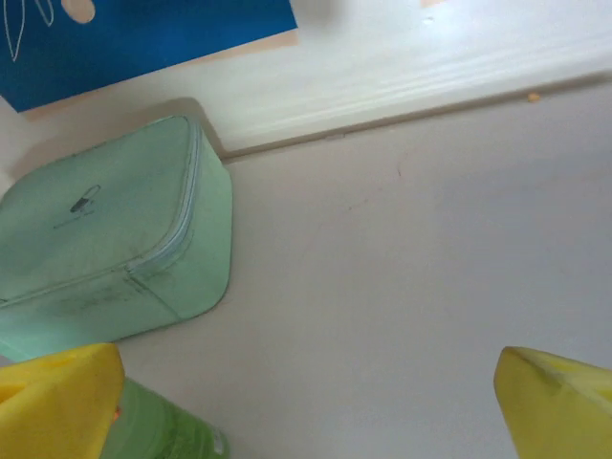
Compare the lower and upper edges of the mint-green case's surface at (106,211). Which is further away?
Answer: The upper edge
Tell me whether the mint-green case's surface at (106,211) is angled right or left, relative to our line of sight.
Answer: Left
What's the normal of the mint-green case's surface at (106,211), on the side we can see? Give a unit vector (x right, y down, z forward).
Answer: (-0.30, -0.63, -0.72)
